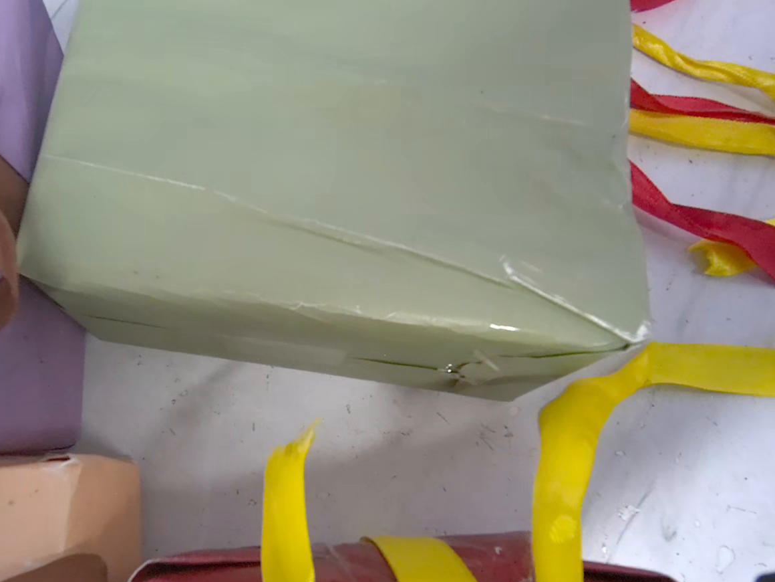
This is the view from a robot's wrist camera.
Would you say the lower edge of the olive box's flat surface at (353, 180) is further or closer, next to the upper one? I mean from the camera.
Closer

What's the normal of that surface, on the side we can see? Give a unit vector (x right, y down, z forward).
[0.17, -0.40, -0.90]

